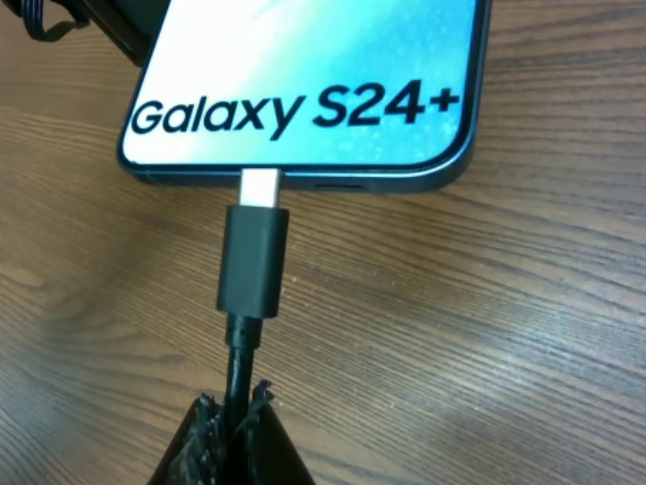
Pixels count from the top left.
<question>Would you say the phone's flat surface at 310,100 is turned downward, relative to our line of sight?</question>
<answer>No</answer>
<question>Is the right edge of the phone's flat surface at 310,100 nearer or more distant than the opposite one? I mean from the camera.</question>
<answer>Nearer</answer>
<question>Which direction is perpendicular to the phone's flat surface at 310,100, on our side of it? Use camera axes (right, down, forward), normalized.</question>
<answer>(-0.28, -0.34, -0.90)</answer>
